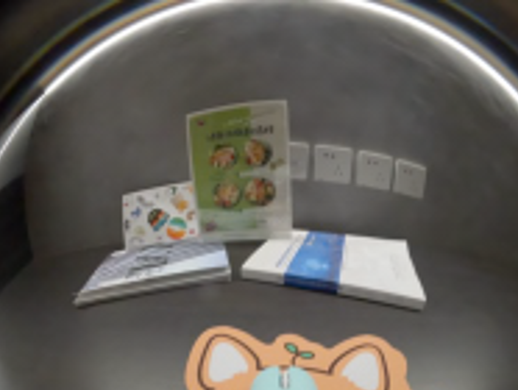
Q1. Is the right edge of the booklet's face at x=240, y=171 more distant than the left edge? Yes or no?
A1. No.

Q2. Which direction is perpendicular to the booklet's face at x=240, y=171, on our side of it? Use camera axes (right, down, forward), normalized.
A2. x=-0.12, y=0.13, z=-0.98

